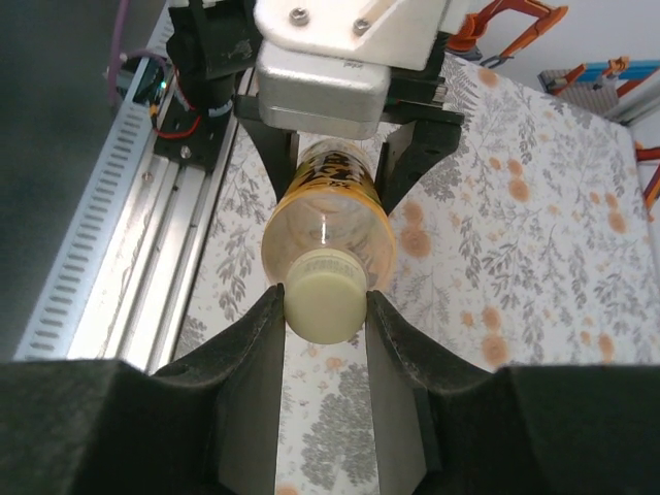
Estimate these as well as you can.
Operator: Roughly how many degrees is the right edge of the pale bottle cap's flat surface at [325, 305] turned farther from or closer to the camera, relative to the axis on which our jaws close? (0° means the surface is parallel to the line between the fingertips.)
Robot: 0 degrees
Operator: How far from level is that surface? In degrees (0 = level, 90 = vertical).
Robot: 46 degrees
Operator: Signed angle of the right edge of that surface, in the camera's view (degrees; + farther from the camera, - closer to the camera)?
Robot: -2
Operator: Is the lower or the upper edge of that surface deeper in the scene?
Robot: the lower edge
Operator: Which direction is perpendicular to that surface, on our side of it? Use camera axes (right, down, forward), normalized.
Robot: (-0.01, 0.39, -0.92)
